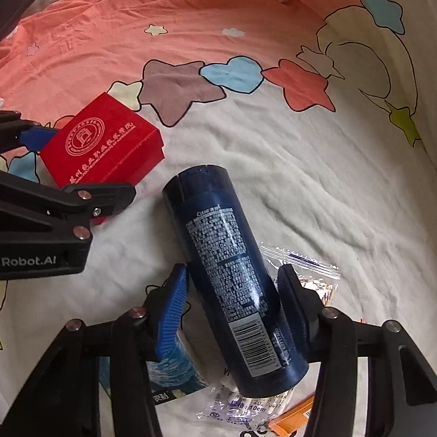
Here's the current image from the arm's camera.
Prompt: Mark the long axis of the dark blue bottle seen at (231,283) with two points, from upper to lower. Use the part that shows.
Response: (190,168) and (278,394)

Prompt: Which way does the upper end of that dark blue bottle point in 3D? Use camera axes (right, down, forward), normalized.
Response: [-0.33, -0.89, 0.32]

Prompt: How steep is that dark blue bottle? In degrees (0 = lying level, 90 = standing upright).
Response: 6 degrees

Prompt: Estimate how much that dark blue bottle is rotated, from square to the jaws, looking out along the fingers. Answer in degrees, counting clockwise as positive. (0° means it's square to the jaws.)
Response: -25

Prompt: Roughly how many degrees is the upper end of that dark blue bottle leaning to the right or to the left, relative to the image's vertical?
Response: To the left by 21 degrees

